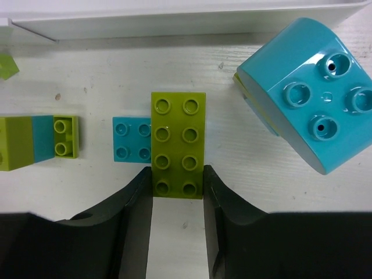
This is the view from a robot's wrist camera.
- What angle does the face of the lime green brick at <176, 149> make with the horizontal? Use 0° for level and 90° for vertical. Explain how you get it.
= Normal (right, down, forward): x=-0.07, y=0.15, z=-0.99
Up: x=-0.14, y=0.14, z=-0.98
Result: 4°
